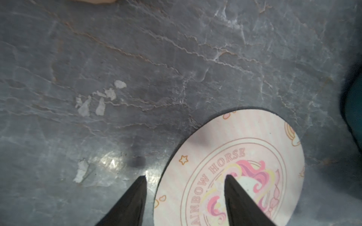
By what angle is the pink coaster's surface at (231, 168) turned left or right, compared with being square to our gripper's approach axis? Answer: Right by 14°
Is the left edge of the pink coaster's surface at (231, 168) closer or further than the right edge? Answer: Closer
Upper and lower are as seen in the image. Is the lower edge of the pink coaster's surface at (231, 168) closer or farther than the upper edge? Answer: Farther
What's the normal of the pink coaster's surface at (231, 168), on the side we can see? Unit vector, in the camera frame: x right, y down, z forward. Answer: [0.22, 0.19, -0.96]
